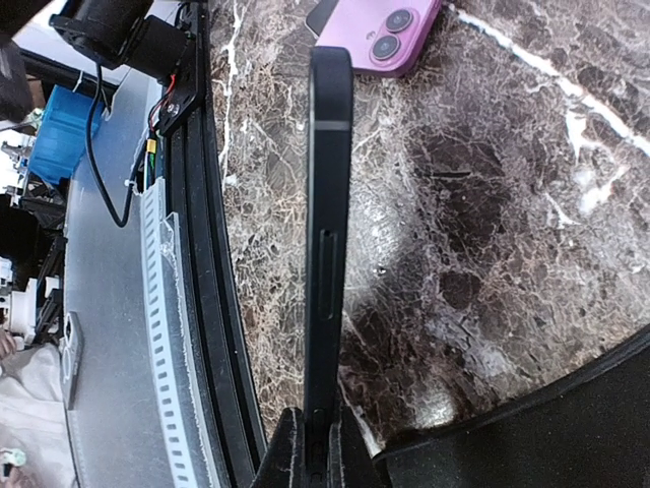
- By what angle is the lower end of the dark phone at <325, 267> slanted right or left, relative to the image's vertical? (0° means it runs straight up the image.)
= Left by 3 degrees.
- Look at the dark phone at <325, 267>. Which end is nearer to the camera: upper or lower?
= The upper end.
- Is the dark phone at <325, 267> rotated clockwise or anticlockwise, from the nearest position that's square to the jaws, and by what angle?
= Clockwise by 2 degrees.
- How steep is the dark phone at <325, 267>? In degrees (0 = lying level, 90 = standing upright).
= 24 degrees.
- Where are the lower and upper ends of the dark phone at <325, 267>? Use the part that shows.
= <314, 487> and <334, 46>
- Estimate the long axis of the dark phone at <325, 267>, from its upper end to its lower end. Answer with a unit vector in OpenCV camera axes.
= x=-0.04, y=0.94, z=0.34
